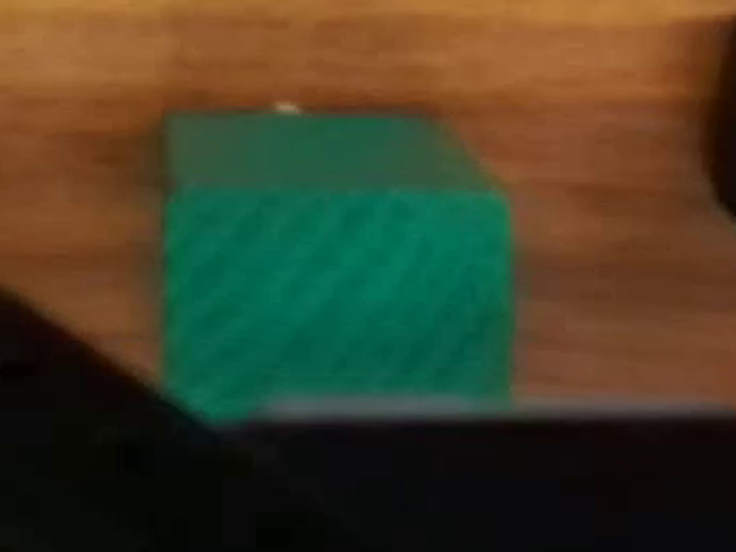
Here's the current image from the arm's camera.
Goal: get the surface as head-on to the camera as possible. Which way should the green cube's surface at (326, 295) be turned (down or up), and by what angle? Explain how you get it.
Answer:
Normal (right, down, forward): x=0.09, y=0.35, z=-0.93
Result: Turn it 21 degrees up
